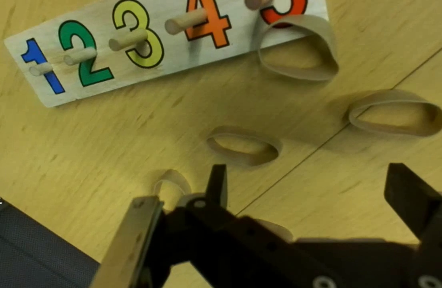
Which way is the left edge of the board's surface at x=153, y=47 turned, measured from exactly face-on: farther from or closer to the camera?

Farther.

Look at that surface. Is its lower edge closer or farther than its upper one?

Farther.

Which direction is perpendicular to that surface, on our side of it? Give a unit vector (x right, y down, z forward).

[-0.31, 0.45, -0.83]

